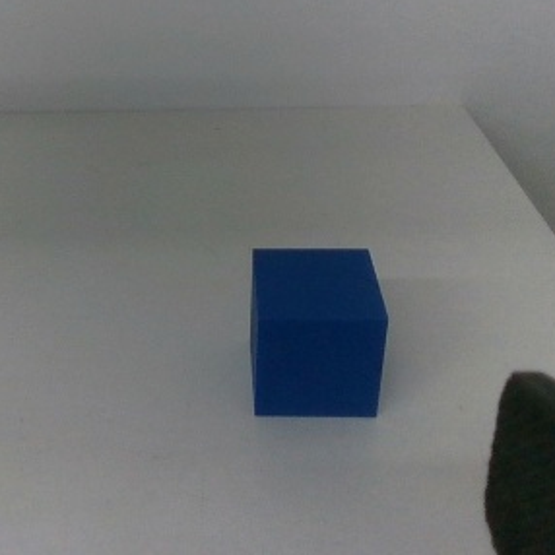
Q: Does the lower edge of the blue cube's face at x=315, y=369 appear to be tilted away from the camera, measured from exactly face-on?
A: yes
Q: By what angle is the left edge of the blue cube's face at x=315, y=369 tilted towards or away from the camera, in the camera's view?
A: towards by 4°
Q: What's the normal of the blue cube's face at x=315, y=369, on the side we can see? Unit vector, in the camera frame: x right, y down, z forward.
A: [0.02, 0.70, -0.71]
